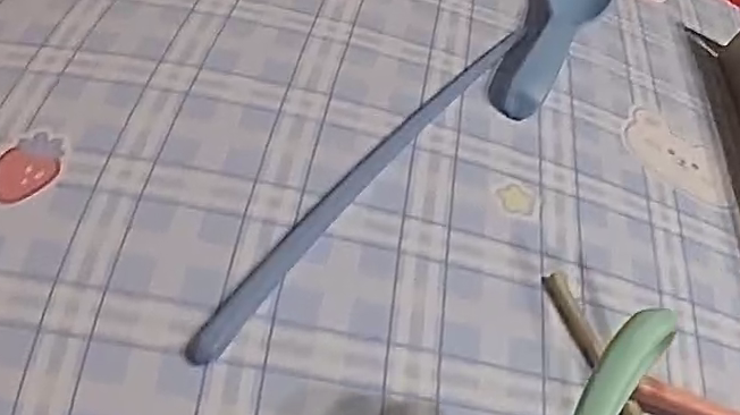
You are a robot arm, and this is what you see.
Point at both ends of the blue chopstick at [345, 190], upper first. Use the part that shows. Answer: [517, 35] and [192, 363]
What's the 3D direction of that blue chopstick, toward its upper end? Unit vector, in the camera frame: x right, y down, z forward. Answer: (0.50, -0.55, 0.66)
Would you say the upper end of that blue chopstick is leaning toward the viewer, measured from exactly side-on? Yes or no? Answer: no
